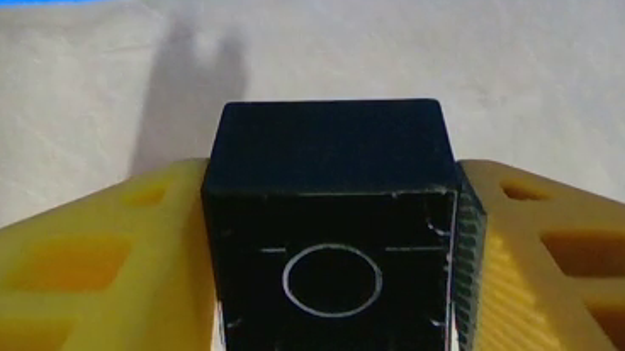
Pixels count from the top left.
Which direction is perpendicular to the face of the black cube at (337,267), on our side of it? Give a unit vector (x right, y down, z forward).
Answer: x=-0.02, y=0.62, z=-0.78
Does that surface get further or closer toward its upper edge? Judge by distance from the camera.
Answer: closer
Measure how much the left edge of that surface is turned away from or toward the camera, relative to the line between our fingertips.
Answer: 0°
